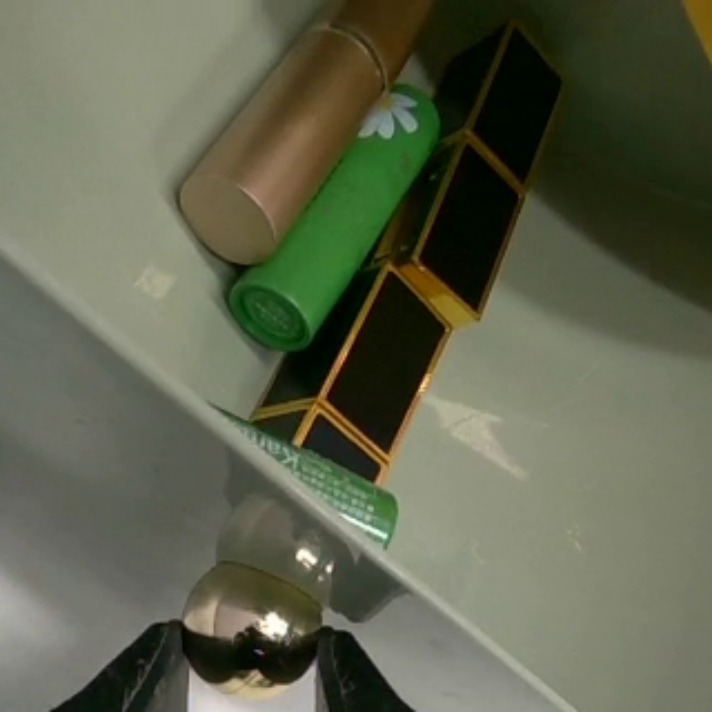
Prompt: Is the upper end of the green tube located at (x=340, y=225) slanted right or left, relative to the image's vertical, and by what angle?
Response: 34 degrees right.

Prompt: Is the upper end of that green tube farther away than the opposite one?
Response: Yes.

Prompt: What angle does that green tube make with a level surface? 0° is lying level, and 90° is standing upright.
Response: 6 degrees.

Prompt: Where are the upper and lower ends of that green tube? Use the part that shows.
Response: (x=429, y=95) and (x=259, y=343)

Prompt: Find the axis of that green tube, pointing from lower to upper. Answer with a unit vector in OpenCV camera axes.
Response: (0.46, -0.72, 0.51)

